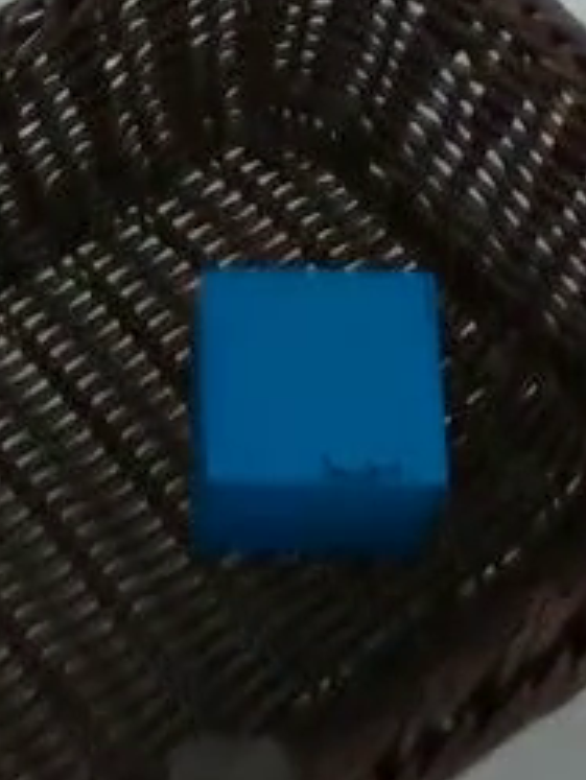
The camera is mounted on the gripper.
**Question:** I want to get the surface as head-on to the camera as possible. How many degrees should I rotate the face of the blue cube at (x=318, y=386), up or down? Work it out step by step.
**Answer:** Normal (right, down, forward): [0.13, -0.54, -0.83]
Result: turn it down by 33 degrees

